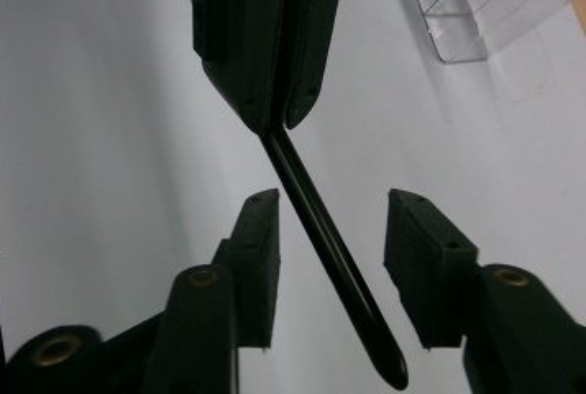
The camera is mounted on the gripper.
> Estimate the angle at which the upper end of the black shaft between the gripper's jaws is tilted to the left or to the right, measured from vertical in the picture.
27 degrees left.
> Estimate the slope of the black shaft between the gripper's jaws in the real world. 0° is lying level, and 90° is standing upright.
11 degrees.
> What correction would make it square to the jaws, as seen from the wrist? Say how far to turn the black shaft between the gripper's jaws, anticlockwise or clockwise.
Turn it 31 degrees clockwise.
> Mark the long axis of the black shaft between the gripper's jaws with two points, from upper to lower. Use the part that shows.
(x=270, y=131) and (x=402, y=388)
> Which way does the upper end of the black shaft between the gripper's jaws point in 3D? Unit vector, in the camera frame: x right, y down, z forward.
[-0.43, -0.86, 0.26]
